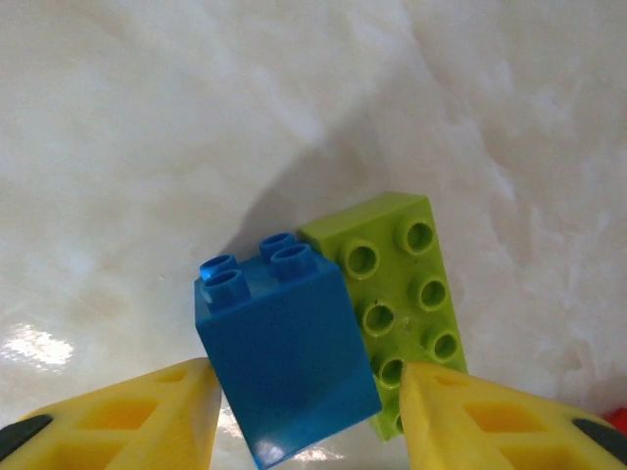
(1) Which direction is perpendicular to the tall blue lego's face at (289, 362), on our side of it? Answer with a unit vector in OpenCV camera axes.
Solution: x=0.29, y=0.16, z=-0.94
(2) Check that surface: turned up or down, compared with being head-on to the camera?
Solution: down
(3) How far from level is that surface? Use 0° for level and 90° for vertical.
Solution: 1 deg
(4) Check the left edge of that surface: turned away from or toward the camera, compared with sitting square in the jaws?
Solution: toward the camera
